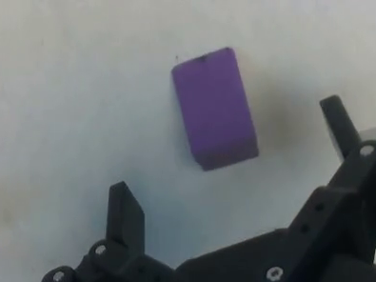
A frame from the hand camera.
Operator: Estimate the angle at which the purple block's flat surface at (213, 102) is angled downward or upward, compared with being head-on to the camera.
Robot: 10° up
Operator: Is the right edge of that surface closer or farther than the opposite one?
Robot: closer
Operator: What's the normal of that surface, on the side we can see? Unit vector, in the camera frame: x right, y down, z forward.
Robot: [-0.22, -0.11, -0.97]
